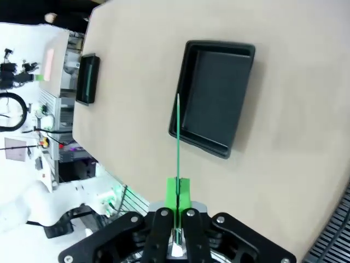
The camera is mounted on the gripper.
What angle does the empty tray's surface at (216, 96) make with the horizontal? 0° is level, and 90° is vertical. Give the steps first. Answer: Normal (right, down, forward): (-0.65, 0.03, -0.76)
Up: (-0.64, 0.03, -0.77)
Result: 1°
